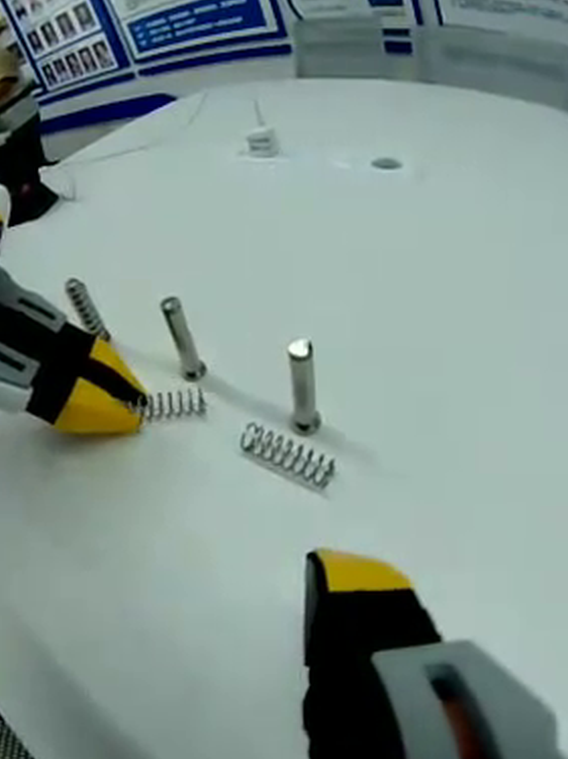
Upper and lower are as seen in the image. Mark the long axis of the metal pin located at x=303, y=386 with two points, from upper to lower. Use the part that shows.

x=299, y=339 and x=305, y=434

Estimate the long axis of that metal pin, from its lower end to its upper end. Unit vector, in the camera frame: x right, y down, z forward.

x=-0.08, y=-0.66, z=-0.75

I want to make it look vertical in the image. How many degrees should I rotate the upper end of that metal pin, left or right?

Turn it right by 4 degrees.

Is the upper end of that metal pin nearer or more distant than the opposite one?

Nearer.

